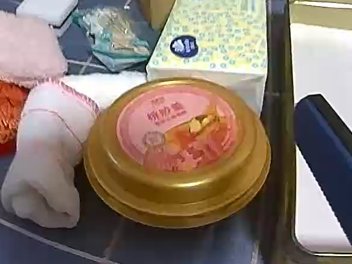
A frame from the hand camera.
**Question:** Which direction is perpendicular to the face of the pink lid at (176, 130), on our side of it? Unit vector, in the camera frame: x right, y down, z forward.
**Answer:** x=-0.02, y=-0.66, z=-0.75

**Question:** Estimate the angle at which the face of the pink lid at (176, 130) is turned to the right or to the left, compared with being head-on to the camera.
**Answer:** 1 deg left

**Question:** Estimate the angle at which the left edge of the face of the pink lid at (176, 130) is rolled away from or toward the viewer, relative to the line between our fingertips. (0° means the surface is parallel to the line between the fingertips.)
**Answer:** 5 deg away

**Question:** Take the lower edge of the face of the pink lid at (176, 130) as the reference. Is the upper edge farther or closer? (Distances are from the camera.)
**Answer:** farther

